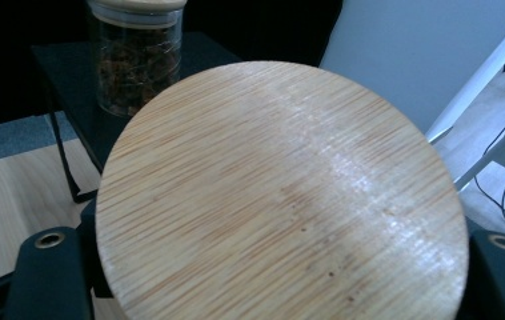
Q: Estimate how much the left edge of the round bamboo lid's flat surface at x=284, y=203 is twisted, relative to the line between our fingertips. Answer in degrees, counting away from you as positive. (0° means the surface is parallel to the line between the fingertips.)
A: -1
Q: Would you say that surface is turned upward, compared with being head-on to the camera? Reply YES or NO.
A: YES
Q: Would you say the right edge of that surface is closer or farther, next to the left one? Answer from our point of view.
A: Farther
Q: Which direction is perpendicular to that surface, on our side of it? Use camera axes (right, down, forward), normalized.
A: [0.10, -0.52, -0.85]
